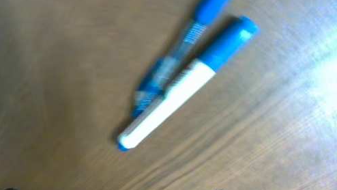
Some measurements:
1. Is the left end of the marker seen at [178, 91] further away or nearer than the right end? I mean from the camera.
further away
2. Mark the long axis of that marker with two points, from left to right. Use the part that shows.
[119, 149] and [251, 20]
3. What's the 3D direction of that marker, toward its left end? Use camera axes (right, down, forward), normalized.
x=-0.69, y=0.70, z=0.20
